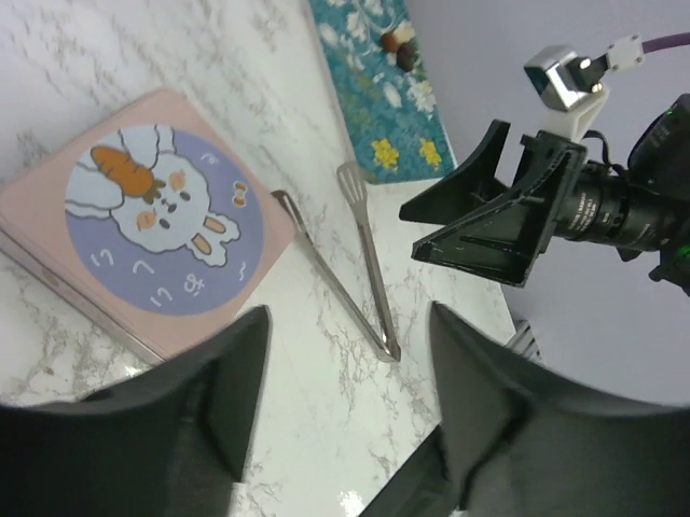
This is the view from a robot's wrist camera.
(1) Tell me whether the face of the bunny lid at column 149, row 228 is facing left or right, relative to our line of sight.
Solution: Right
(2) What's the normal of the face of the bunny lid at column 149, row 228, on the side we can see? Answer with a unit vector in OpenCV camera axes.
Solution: [0.67, -0.20, -0.71]
